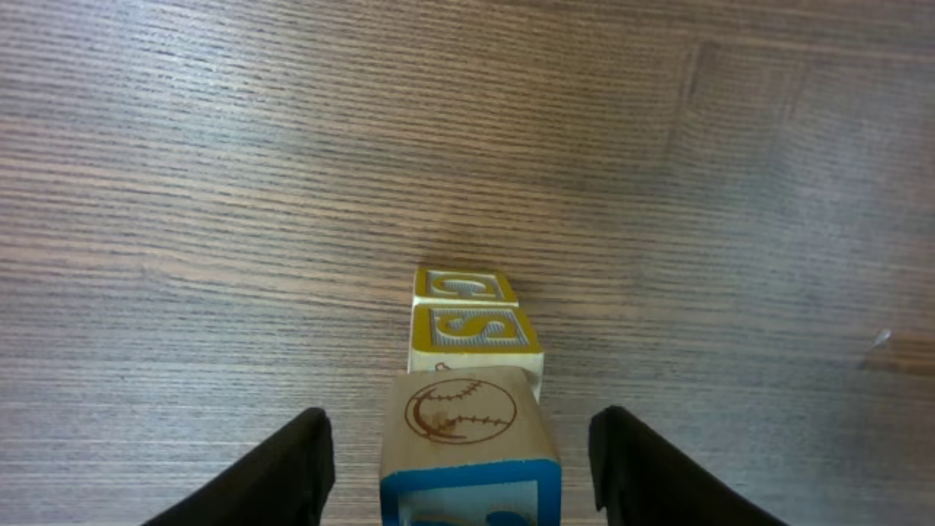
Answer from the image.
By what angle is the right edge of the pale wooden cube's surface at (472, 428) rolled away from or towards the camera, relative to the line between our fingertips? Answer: Towards by 2°.
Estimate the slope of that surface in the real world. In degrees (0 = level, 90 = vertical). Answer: 87°.
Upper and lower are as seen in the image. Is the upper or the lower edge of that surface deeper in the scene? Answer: Upper.
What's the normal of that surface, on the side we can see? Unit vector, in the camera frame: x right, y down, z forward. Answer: (-0.03, -0.94, -0.33)
